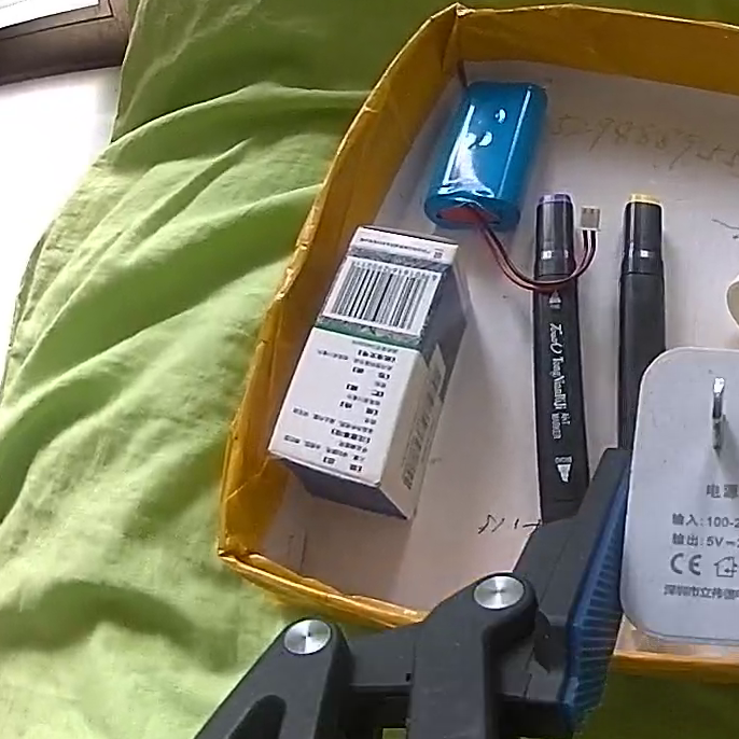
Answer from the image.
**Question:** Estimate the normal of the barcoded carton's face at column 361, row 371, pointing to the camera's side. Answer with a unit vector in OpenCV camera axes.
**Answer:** [-0.27, -0.44, -0.86]

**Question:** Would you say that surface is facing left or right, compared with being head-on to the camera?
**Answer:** left

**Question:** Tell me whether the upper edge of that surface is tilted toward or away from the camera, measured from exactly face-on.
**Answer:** away from the camera

